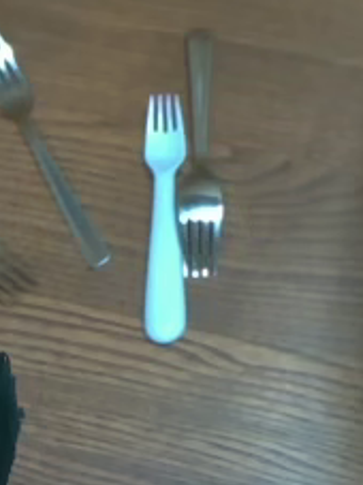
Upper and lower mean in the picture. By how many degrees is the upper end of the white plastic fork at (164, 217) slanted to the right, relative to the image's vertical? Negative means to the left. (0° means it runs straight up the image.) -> 0
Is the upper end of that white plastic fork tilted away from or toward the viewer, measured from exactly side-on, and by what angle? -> Away by 28 deg.
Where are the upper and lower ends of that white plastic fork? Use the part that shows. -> (164, 94) and (165, 343)
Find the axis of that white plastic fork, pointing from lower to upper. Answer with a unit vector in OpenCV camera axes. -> x=-0.03, y=-0.90, z=0.43
